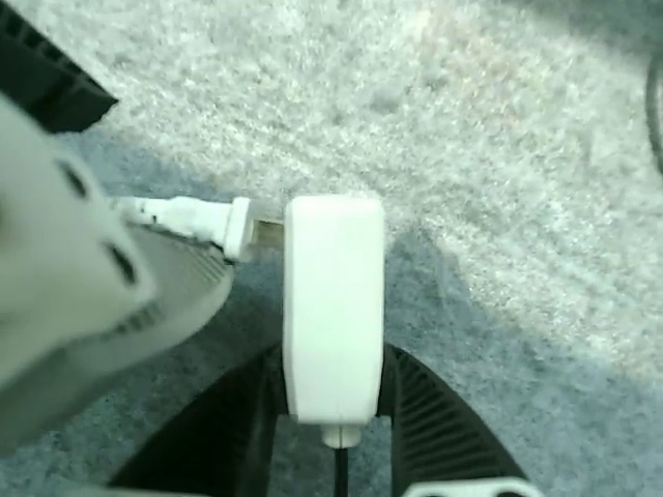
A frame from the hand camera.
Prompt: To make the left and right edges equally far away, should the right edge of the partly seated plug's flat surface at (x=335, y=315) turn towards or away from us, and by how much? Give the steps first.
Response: Normal (right, down, forward): [0.01, -0.03, -1.00]
Result: turn it 1° towards us

